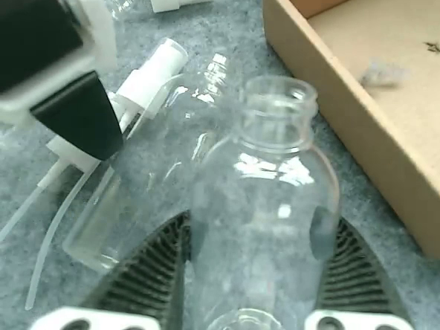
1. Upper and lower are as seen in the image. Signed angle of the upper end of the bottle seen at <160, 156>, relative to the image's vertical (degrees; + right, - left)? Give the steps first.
Ends: upper <224, 56>; lower <89, 267>
Result: 33
